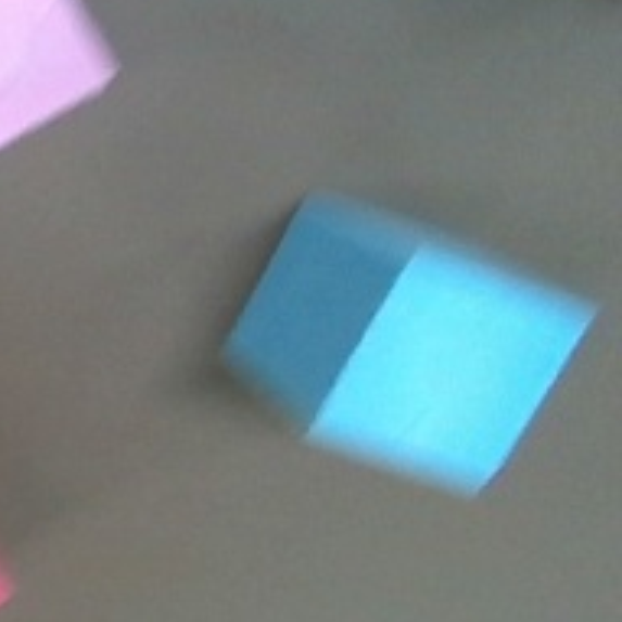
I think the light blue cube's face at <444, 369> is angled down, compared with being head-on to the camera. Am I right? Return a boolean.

true

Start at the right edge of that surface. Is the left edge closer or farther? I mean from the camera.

closer

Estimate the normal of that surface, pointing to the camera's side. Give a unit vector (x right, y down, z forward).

x=0.44, y=0.37, z=-0.82

